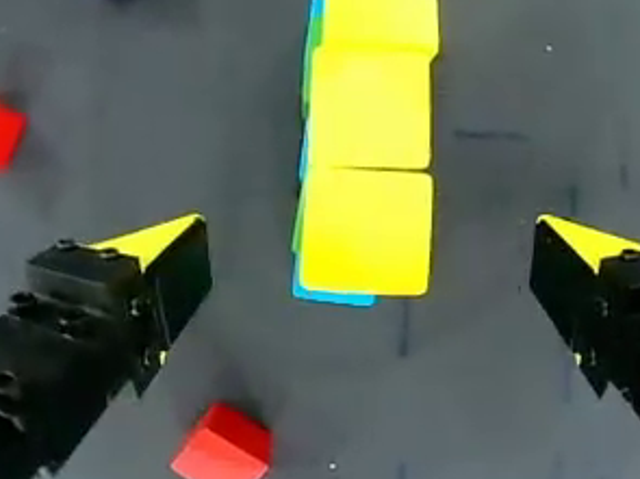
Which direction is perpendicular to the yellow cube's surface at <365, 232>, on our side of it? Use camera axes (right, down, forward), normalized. [0.00, 0.08, -1.00]
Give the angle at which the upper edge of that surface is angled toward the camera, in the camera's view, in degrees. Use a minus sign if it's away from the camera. 4
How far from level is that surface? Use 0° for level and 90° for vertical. 1 deg
